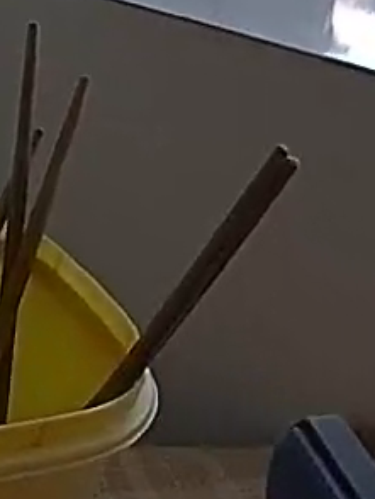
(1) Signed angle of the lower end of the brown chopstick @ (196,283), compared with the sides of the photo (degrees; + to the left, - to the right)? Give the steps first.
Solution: Ends: lower (98,410); upper (290,152)
Result: 37
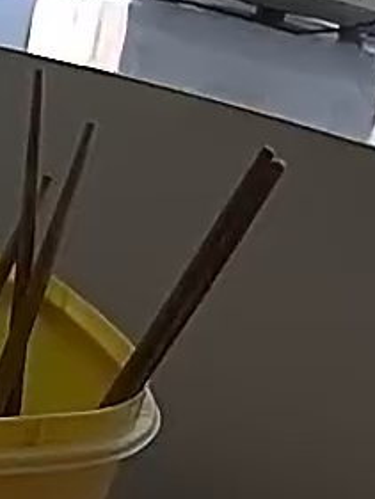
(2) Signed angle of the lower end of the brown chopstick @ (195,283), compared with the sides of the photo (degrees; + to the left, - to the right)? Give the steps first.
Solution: Ends: lower (110,411); upper (276,153)
Result: 33
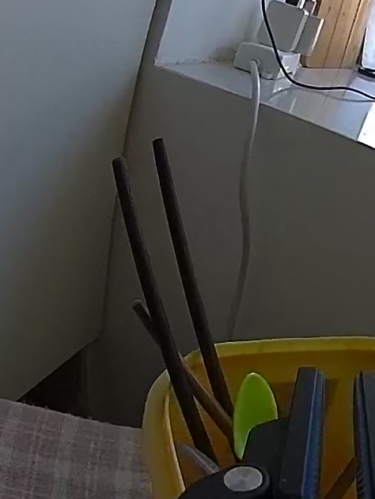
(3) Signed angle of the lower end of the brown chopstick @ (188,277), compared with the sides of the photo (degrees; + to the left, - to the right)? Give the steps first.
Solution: Ends: lower (227,414); upper (158,138)
Result: -14
